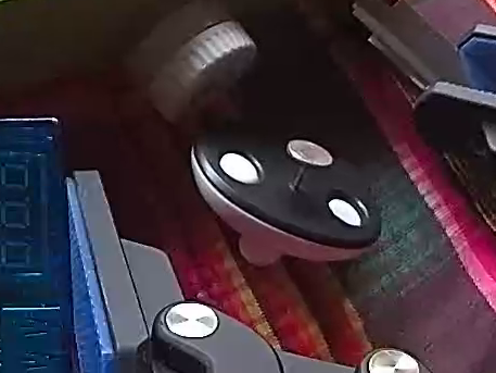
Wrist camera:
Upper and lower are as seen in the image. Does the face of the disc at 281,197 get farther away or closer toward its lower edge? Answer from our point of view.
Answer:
Closer.
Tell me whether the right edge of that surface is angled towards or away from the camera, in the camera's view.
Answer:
Away.
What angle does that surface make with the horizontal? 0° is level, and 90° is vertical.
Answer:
19 degrees.
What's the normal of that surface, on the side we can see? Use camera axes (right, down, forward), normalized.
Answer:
(0.40, -0.67, -0.63)
